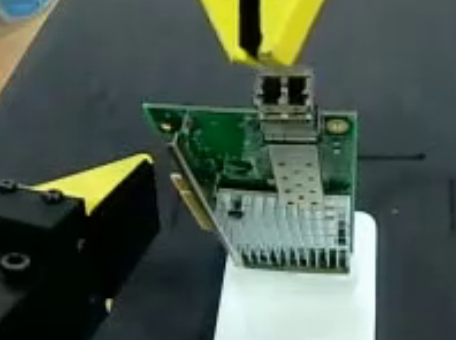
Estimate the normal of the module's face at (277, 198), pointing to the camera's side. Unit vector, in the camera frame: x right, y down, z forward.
[-0.18, 0.86, -0.48]
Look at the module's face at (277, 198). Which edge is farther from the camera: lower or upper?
lower
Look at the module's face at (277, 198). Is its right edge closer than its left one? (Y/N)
Y
